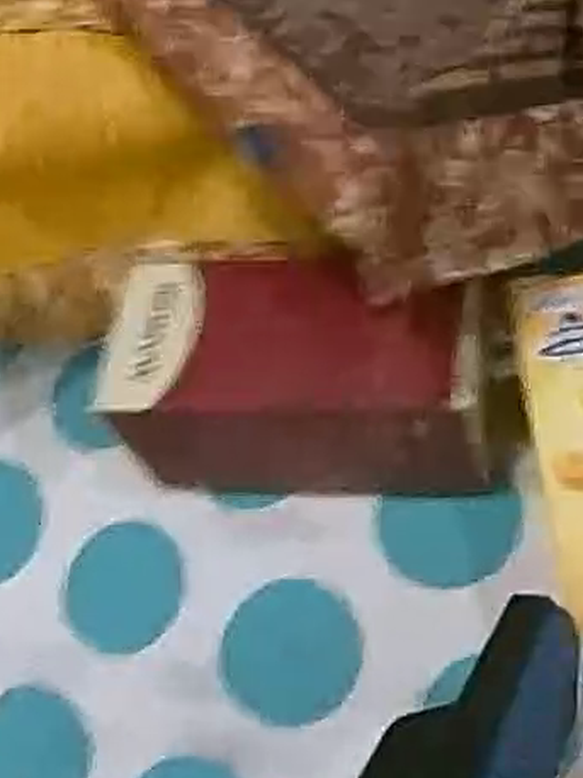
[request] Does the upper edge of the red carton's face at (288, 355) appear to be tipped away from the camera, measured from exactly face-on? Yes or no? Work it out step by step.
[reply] Normal (right, down, forward): (-0.30, -0.46, -0.84)
Result: yes
